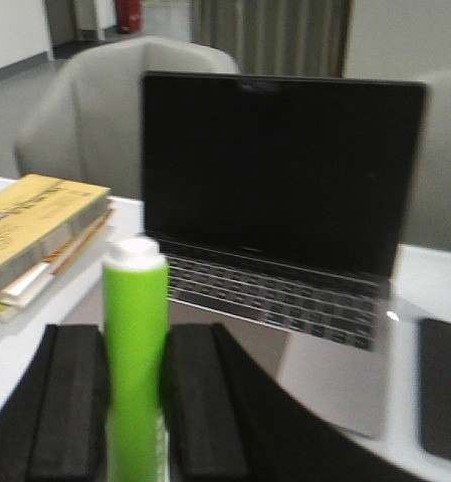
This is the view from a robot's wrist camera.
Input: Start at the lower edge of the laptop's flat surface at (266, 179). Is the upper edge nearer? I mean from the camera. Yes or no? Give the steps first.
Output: Normal (right, down, forward): [-0.29, 0.37, -0.88]
Result: yes
